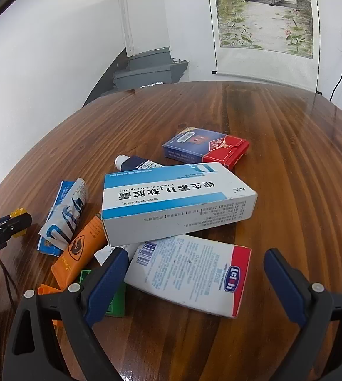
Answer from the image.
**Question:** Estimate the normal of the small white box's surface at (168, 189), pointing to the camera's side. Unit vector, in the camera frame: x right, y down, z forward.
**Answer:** (0.01, -0.83, -0.55)

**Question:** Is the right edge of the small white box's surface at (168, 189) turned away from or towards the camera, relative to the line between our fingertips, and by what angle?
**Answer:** 5 degrees away

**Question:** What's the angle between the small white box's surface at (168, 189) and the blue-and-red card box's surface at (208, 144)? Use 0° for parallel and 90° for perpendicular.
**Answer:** 17 degrees

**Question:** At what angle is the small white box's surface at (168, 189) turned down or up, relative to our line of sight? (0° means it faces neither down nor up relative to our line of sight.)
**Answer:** 57 degrees up

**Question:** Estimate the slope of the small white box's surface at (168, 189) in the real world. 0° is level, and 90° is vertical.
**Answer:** 15 degrees

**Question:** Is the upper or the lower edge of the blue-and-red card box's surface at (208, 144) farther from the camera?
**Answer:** Upper

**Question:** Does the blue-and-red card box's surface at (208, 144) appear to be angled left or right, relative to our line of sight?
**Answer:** Left

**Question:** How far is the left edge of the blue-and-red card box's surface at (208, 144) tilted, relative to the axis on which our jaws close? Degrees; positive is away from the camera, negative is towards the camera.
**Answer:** 7

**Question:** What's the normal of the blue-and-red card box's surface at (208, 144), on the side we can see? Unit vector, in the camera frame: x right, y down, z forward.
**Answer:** (-0.22, -0.69, -0.69)

